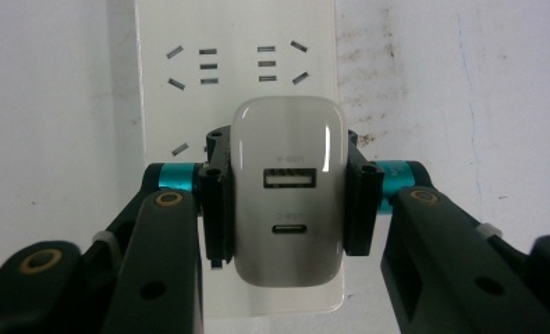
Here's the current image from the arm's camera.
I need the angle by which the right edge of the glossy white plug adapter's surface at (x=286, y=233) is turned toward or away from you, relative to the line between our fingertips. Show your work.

Normal (right, down, forward): [0.03, 0.23, -0.97]
Line between the fingertips: [1.00, 0.01, 0.07]
Result: Toward by 2 degrees.

